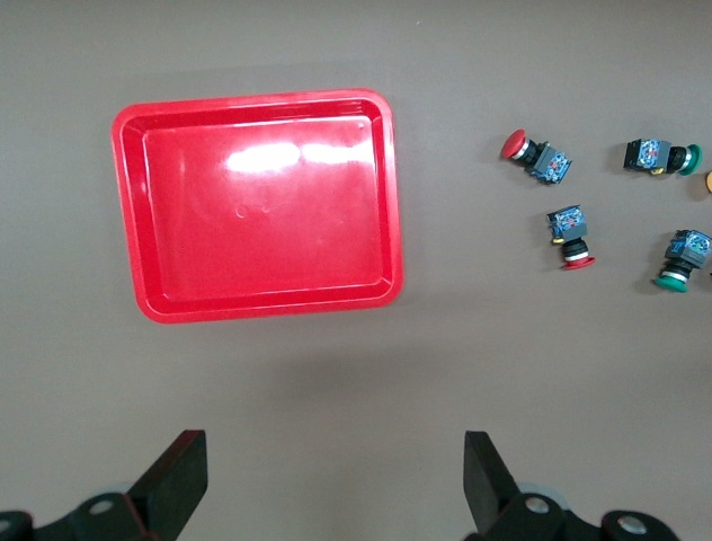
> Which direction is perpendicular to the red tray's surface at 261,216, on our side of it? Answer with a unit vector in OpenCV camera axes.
(0.02, 0.13, -0.99)
